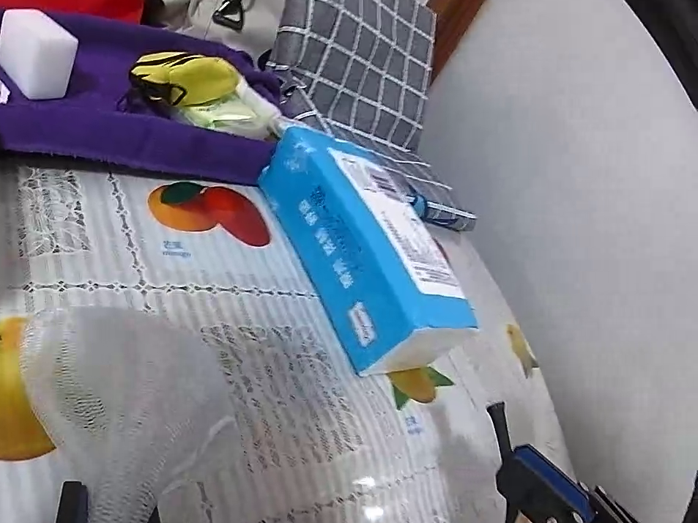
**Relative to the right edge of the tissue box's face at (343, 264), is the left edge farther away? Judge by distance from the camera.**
Yes

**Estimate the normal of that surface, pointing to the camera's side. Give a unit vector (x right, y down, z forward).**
(-0.68, -0.02, -0.73)

